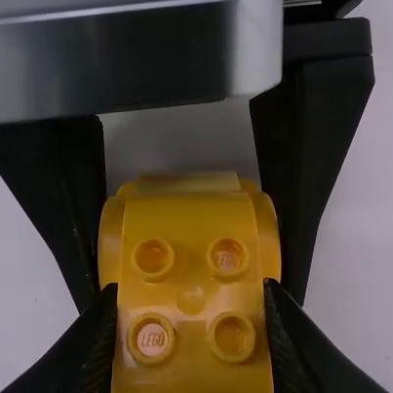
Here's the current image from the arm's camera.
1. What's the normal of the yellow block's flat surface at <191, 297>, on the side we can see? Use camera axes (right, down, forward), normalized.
(0.03, -0.38, -0.93)
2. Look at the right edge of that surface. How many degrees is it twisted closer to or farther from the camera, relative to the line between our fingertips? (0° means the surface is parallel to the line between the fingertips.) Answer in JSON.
{"direction": "farther", "degrees": 1}
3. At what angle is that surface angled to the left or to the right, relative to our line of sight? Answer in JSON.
{"direction": "right", "degrees": 1}
